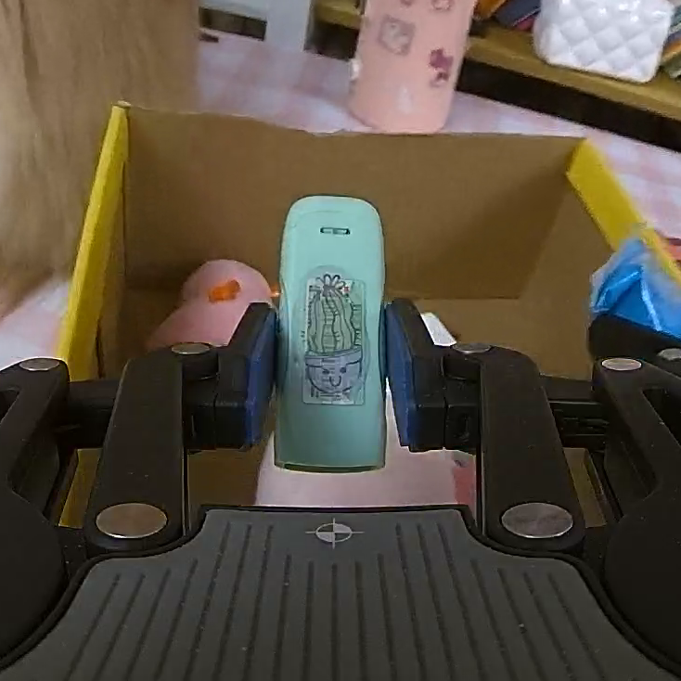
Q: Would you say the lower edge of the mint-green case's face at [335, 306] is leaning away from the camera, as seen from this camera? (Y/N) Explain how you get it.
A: Normal (right, down, forward): (0.05, -0.37, -0.93)
Result: N
